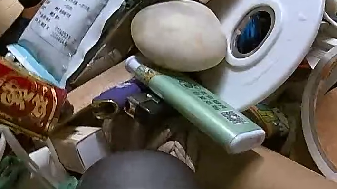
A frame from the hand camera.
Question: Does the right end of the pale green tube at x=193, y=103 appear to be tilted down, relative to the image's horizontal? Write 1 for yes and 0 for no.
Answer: 1

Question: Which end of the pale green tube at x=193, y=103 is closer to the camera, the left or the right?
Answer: The right end.

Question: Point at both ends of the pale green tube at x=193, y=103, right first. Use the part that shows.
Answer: x=257, y=149 and x=127, y=59

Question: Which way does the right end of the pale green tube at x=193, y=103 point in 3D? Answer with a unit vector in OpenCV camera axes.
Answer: [0.65, 0.45, -0.62]

